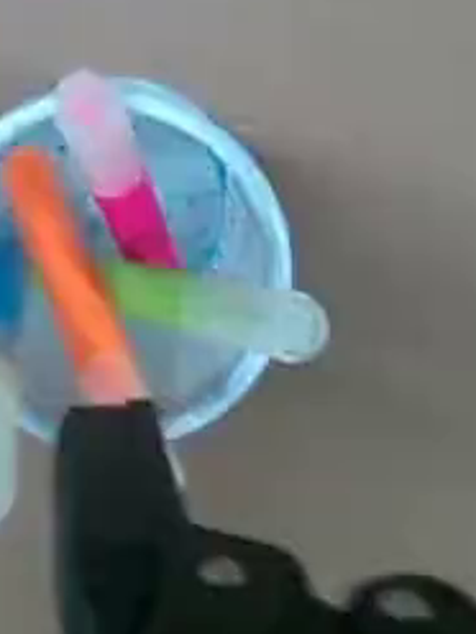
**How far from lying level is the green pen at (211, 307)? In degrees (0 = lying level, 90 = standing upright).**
33 degrees

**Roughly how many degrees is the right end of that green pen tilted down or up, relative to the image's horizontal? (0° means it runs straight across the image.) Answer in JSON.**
{"direction": "down", "degrees": 13}

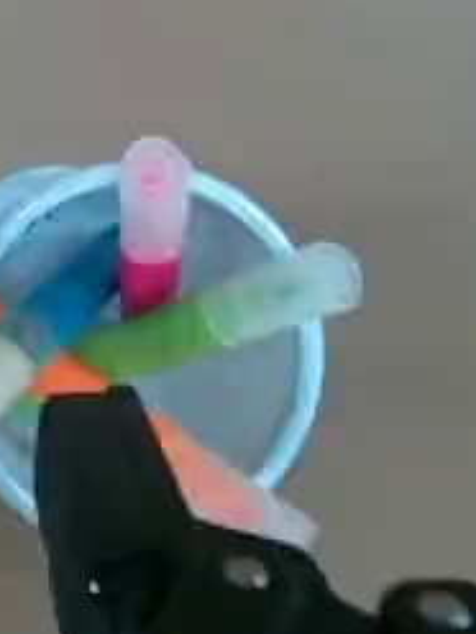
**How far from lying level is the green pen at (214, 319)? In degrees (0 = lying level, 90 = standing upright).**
42 degrees

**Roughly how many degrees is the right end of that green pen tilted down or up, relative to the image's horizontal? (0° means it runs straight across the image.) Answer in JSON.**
{"direction": "up", "degrees": 21}

